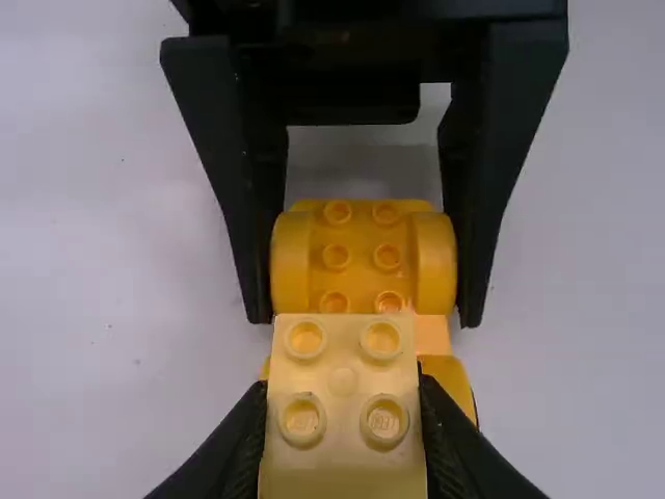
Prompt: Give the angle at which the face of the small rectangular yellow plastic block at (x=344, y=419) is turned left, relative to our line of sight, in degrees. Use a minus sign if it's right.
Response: 4

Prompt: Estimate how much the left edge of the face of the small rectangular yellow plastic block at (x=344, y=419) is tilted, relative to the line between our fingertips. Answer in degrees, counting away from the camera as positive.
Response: 4

